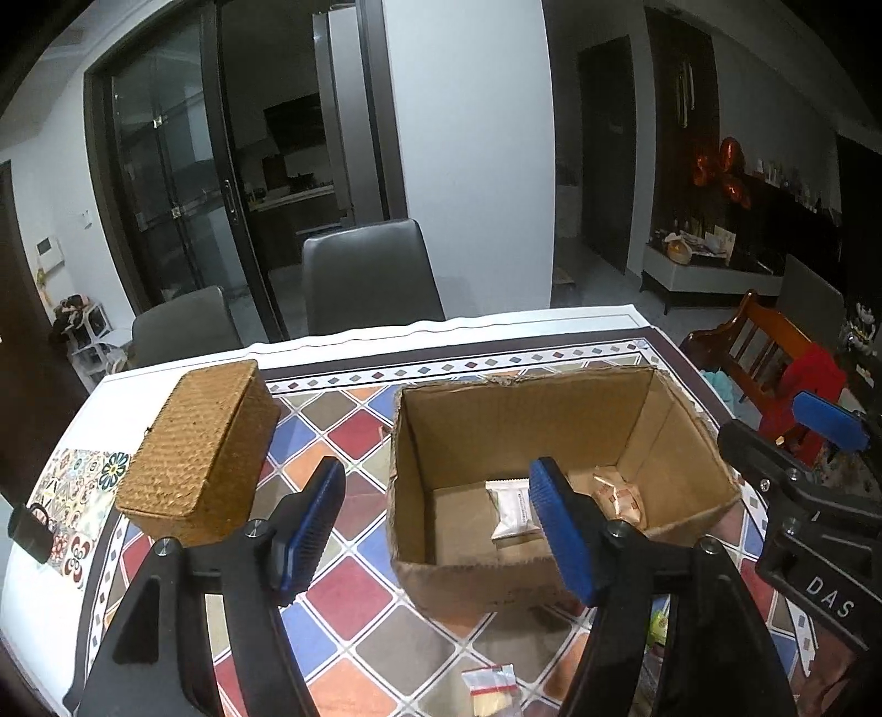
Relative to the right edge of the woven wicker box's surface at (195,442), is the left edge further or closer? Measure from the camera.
further

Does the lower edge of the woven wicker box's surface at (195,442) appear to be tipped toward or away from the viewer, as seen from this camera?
toward

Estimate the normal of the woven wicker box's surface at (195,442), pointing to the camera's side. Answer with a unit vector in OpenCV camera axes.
[-0.09, -0.80, -0.59]

